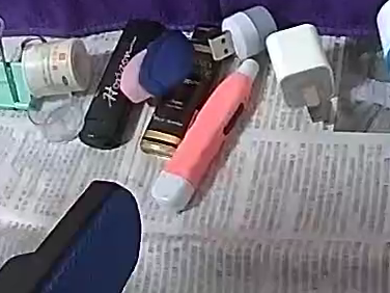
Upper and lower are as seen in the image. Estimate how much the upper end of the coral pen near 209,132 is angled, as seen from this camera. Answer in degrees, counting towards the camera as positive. -23
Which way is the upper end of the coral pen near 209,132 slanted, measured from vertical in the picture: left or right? Right
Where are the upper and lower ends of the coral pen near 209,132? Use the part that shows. 254,58 and 164,206
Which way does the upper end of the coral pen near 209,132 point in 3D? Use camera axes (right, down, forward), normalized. x=0.50, y=-0.79, z=0.36
